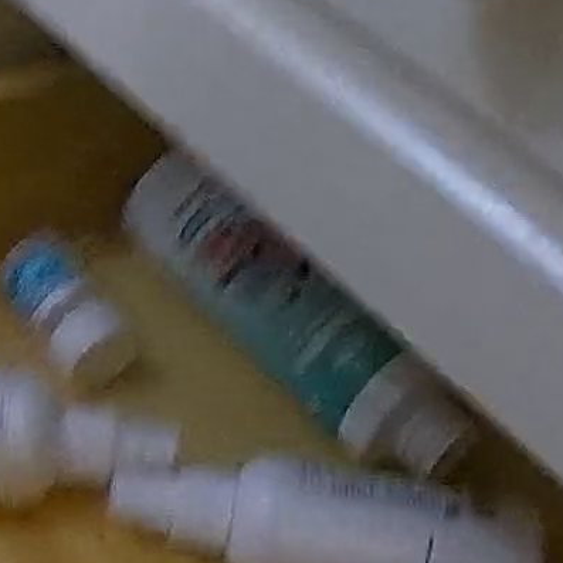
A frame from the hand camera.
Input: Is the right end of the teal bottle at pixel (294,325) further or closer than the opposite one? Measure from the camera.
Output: closer
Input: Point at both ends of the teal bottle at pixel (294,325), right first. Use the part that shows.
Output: (451,467) and (138,181)
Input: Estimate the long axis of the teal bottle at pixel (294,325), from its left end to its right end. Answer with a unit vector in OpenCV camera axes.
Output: [0.67, 0.60, -0.43]
